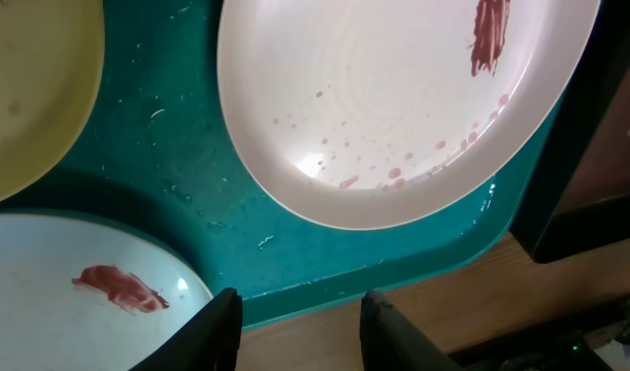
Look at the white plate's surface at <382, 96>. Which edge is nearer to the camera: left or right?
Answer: left
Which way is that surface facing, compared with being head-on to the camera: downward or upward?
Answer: down
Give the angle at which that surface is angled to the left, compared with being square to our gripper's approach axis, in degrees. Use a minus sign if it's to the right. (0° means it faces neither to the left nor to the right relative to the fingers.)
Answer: -16
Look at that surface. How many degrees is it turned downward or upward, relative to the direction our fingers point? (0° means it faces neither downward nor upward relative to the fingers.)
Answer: 8° down
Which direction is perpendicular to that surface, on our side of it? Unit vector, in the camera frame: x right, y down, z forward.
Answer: x=0.31, y=0.54, z=-0.78
